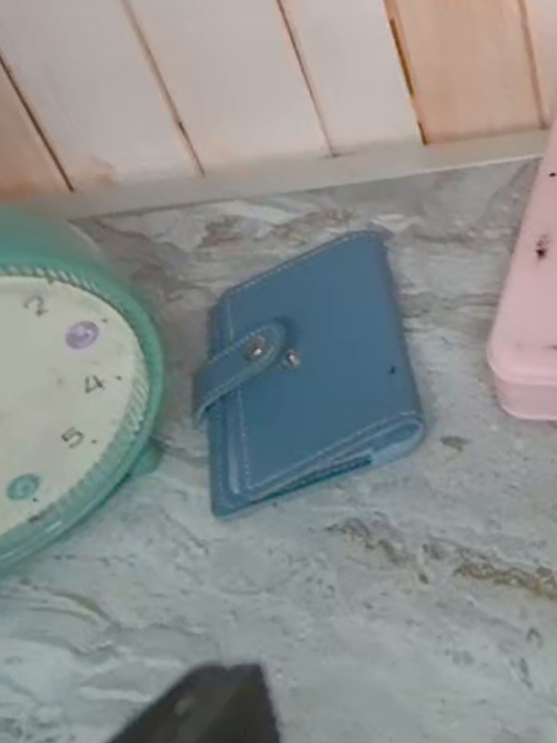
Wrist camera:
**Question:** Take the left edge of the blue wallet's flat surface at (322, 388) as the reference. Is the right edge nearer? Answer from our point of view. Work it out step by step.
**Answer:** Normal (right, down, forward): (-0.42, -0.56, -0.72)
Result: yes

